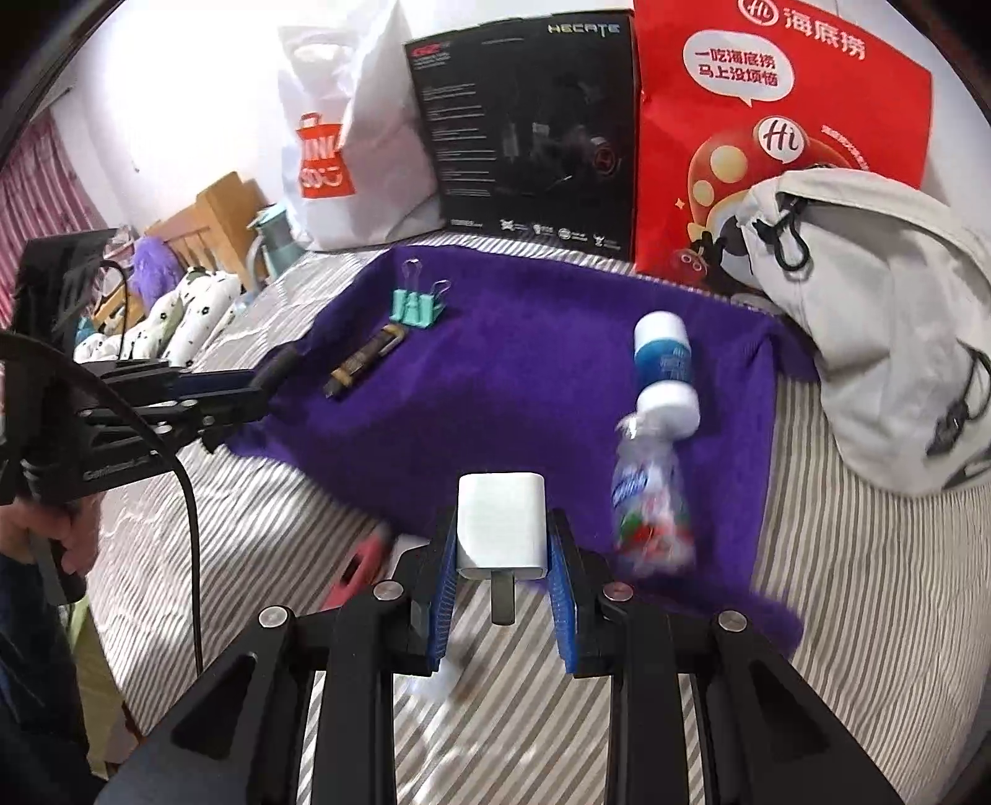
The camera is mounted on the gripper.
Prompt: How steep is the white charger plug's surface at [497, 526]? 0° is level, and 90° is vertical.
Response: 5 degrees

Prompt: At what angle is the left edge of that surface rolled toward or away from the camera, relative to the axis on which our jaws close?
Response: 8 degrees away from the camera

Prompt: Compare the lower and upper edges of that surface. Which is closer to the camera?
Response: the lower edge

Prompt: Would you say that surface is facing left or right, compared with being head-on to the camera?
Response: left

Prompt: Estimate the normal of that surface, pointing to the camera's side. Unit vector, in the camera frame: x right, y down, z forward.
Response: x=-0.15, y=-0.51, z=-0.85

